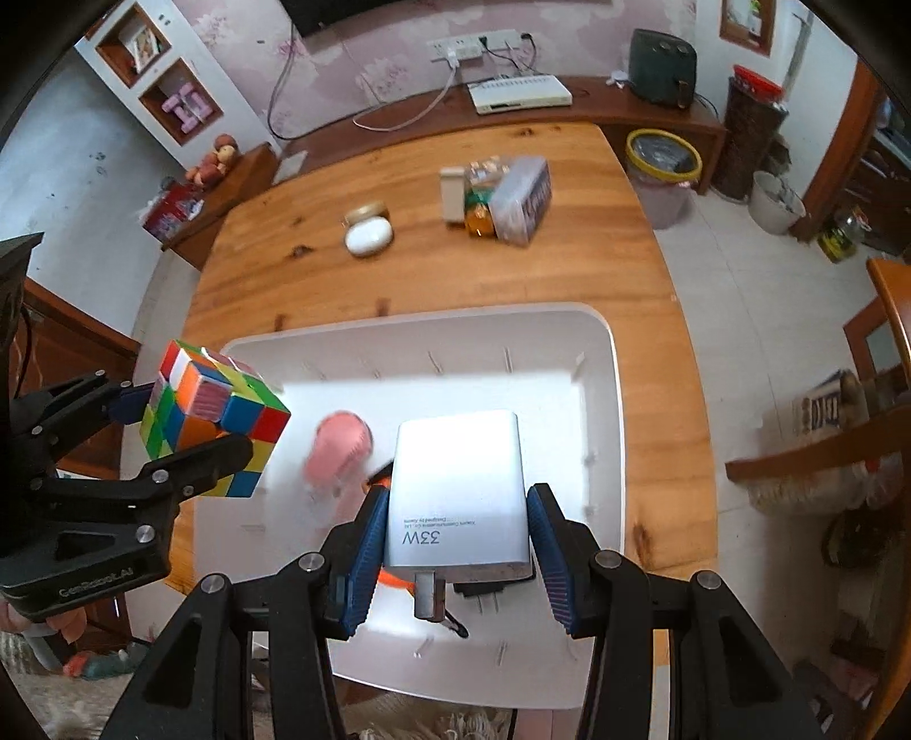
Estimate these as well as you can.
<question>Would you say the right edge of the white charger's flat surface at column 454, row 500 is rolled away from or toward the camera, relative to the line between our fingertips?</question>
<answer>Toward the camera.</answer>
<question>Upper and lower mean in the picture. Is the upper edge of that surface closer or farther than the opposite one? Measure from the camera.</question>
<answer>Farther.</answer>
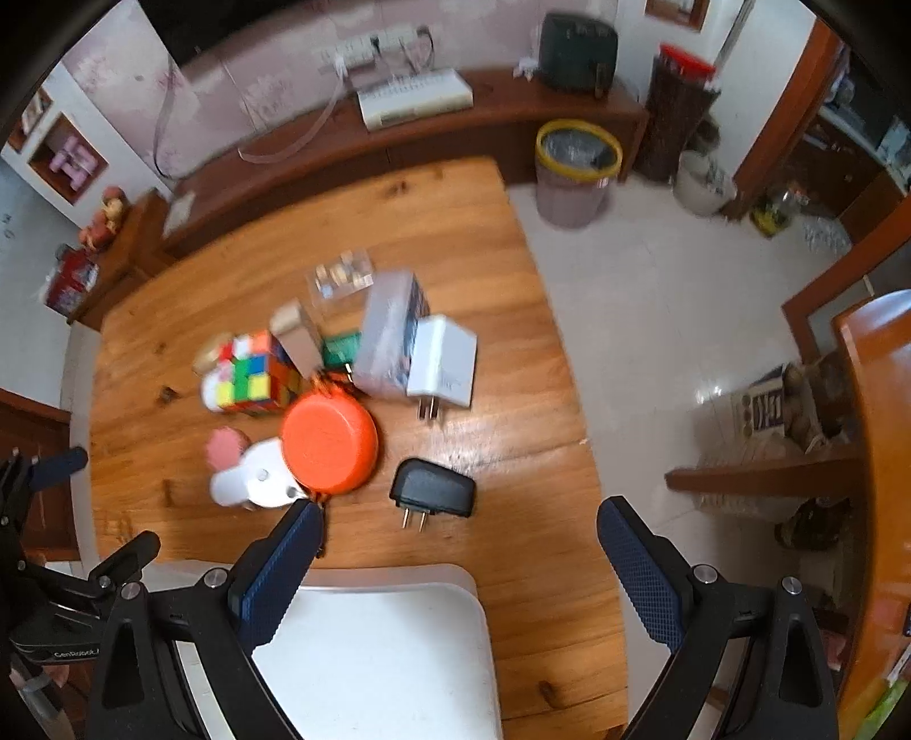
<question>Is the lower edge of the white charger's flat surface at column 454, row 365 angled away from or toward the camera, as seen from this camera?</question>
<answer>Toward the camera.</answer>
